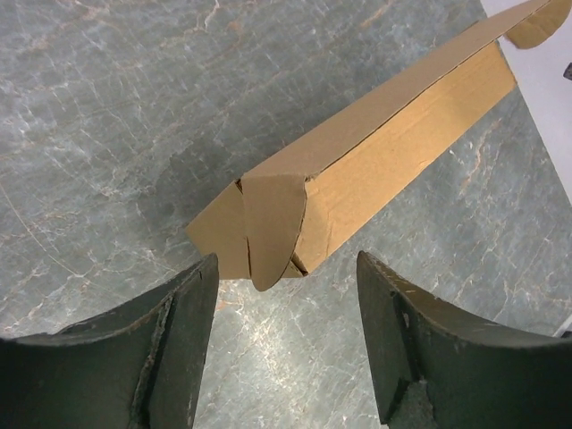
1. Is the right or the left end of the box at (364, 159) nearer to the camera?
the left end
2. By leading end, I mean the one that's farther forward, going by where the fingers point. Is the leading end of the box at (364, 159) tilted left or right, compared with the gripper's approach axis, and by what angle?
46 deg right
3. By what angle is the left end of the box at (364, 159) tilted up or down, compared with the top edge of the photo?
37 deg down
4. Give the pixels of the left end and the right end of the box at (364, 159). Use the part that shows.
(214, 271) and (567, 9)
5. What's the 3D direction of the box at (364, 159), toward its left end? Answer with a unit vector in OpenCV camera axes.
[-0.72, 0.53, -0.46]
